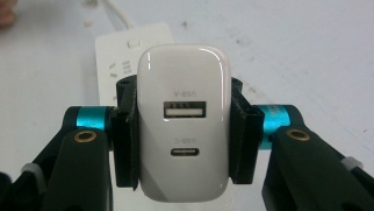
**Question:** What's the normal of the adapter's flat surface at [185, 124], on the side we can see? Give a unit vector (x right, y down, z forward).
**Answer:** x=0.08, y=0.09, z=-0.99

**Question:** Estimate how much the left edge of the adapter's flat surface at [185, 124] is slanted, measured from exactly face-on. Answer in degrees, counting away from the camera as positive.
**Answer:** -4

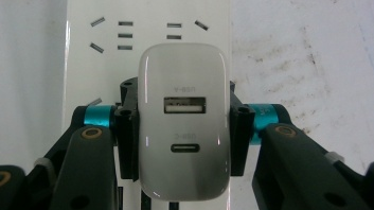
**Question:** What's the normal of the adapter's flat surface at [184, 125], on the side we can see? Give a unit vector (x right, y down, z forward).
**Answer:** x=0.11, y=-0.07, z=-0.99

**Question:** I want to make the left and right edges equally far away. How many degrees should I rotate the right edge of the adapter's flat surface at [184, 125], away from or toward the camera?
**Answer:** Turn it 6° toward the camera

